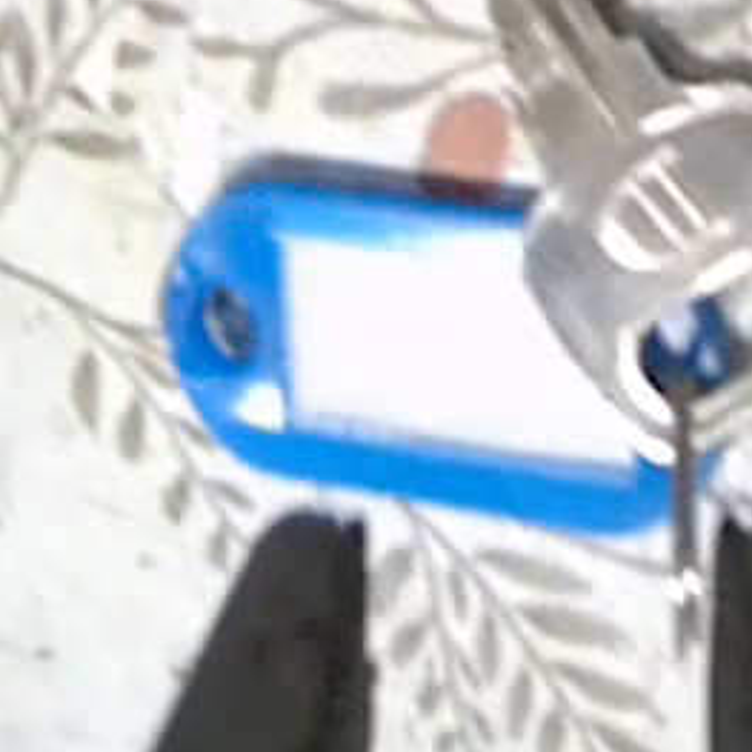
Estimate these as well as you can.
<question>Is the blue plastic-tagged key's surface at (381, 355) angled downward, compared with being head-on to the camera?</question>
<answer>Yes.</answer>
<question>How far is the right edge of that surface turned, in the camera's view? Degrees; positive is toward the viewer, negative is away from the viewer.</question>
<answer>34</answer>
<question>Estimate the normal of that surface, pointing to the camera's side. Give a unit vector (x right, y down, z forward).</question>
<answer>[-0.50, 0.45, -0.74]</answer>
